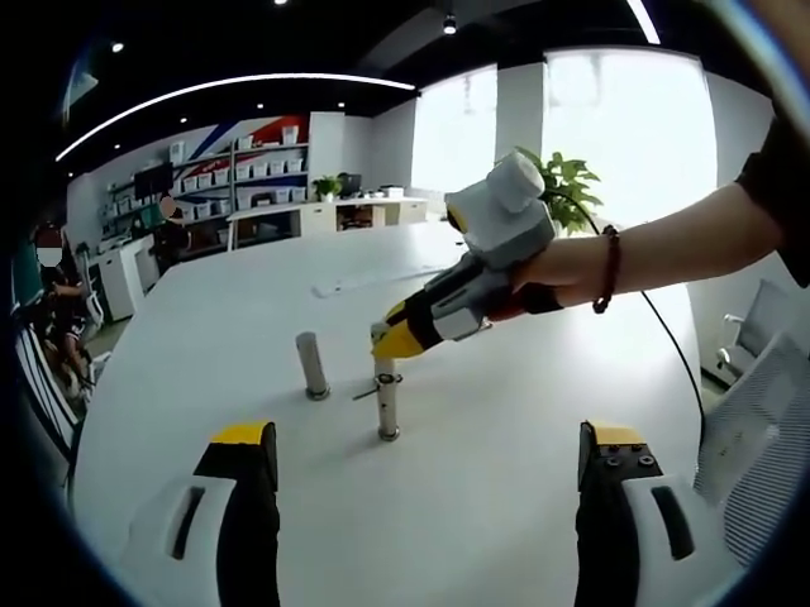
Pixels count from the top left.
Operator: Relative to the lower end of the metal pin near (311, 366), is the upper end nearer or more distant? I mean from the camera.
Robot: nearer
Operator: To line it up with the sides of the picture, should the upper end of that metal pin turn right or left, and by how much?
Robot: turn it right by 14°
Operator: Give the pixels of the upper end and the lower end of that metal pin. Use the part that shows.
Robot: (304, 332) and (320, 399)
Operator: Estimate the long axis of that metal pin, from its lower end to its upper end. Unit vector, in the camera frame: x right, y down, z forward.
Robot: (0.00, -0.91, -0.41)
